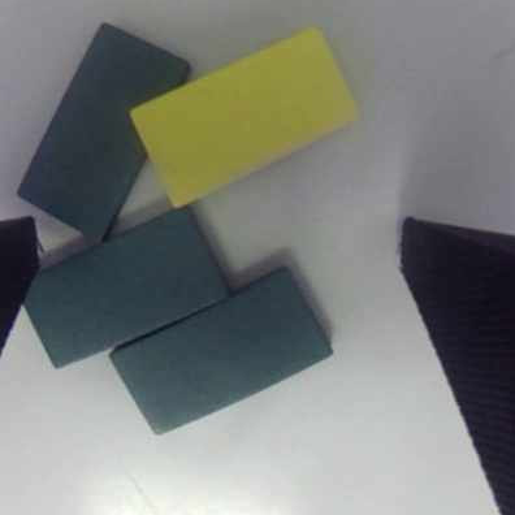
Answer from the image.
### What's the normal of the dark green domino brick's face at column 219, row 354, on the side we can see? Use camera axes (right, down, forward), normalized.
x=0.00, y=0.12, z=-0.99

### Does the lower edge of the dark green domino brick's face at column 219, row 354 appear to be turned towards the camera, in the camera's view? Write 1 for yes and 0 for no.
0

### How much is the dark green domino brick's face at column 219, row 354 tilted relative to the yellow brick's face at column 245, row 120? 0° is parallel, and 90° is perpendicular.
7 degrees

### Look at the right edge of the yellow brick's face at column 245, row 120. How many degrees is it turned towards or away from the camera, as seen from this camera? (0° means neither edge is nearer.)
away from the camera by 6 degrees

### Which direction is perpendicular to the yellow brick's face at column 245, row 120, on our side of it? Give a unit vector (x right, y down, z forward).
x=0.12, y=0.15, z=-0.98

